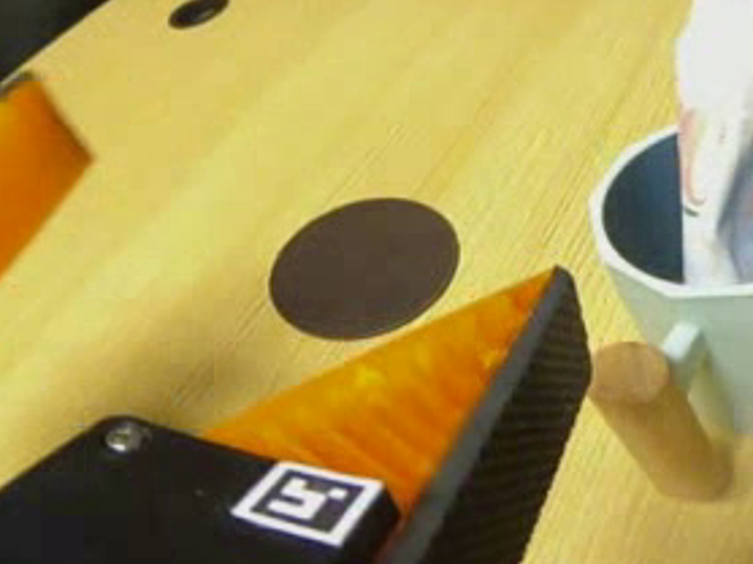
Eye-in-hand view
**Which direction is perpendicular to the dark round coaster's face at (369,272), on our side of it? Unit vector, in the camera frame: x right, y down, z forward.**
[-0.42, -0.57, -0.70]

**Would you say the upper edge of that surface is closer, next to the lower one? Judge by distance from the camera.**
No.

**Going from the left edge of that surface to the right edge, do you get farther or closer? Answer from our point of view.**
Closer.

